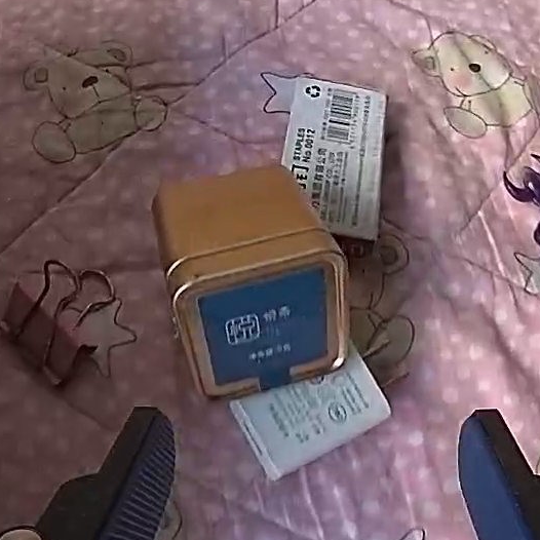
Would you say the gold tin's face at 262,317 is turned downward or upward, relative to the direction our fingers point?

down

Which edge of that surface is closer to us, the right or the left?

left

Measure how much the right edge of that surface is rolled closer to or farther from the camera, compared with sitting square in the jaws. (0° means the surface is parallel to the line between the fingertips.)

farther by 17 deg

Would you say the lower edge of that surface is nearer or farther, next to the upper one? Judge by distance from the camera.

farther

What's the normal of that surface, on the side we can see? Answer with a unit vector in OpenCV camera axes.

(0.24, 0.57, -0.78)

